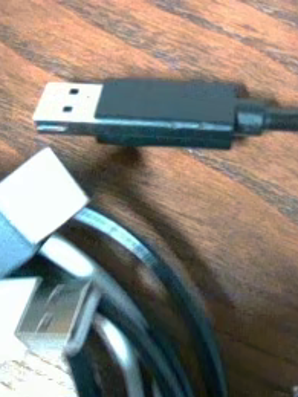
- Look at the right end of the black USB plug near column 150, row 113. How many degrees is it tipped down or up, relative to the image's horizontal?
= Down by 3°.
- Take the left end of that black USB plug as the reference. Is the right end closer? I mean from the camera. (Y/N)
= Y
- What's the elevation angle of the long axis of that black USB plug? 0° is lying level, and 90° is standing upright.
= 3°.
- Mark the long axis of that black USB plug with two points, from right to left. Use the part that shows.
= column 264, row 119 and column 34, row 107
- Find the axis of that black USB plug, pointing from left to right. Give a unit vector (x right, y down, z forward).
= (0.98, 0.06, -0.16)
